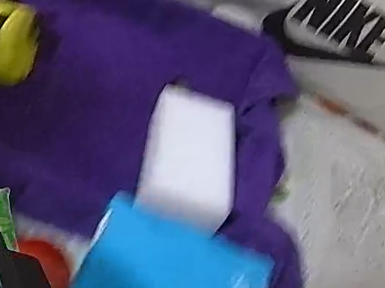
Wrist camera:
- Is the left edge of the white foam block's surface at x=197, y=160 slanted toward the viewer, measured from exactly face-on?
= Yes.
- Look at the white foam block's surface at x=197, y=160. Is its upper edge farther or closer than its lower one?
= Farther.
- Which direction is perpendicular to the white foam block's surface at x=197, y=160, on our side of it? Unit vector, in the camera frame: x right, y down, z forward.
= x=0.34, y=-0.62, z=-0.71
